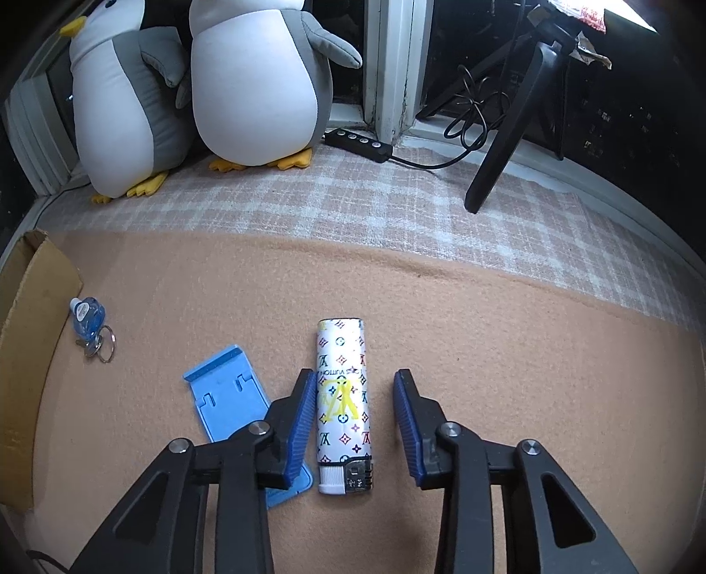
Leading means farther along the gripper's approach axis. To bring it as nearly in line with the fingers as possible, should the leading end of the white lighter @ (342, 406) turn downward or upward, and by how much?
turn it downward by 49°
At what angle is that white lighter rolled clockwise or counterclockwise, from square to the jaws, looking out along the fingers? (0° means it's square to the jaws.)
counterclockwise by 2°
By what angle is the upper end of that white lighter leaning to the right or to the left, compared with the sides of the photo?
to the left by 1°
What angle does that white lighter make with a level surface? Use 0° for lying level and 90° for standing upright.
3°
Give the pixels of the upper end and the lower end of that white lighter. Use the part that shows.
(342, 318) and (344, 494)
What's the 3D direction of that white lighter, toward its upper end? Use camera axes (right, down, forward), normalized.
[-0.02, -0.86, 0.50]
